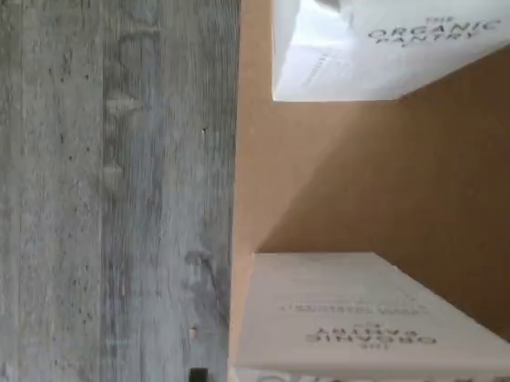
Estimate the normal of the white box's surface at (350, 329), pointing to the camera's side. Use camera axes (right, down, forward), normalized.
x=-0.02, y=-1.00, z=-0.02

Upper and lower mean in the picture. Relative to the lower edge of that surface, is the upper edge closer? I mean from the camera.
no

